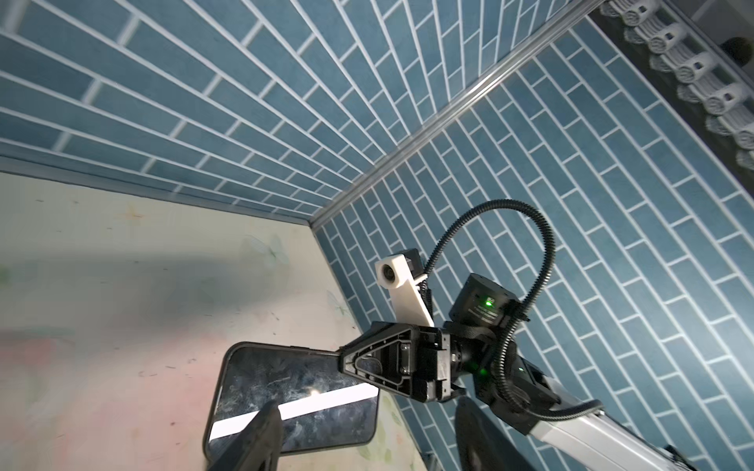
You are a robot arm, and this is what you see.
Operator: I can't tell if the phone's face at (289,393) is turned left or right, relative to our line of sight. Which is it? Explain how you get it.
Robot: Normal (right, down, forward): (0.61, -0.11, -0.79)
Result: Right.
